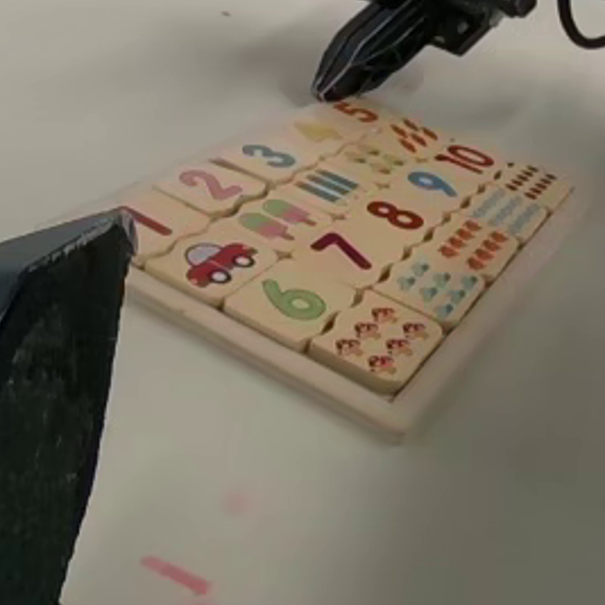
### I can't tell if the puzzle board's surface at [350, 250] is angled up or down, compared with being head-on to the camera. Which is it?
Up.

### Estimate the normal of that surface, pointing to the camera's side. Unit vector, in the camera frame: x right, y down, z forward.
[0.19, -0.81, -0.56]

